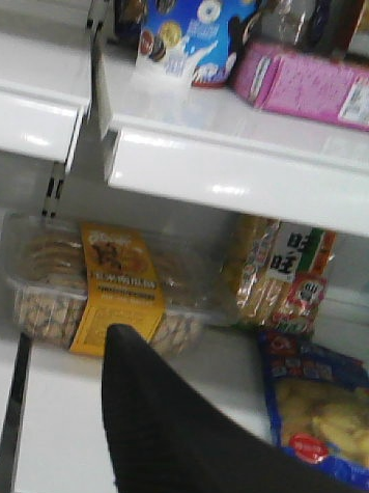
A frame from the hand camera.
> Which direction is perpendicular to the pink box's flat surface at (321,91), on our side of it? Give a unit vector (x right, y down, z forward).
(0.15, 0.45, -0.88)
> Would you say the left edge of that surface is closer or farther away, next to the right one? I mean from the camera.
closer
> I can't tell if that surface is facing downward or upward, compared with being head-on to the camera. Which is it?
down
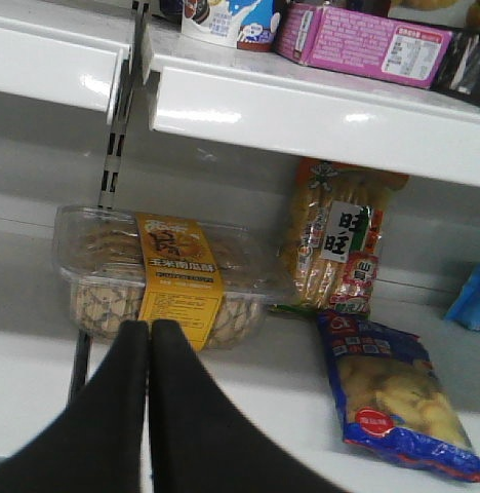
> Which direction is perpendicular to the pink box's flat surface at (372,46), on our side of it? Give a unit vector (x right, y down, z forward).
(0.18, 0.45, -0.87)
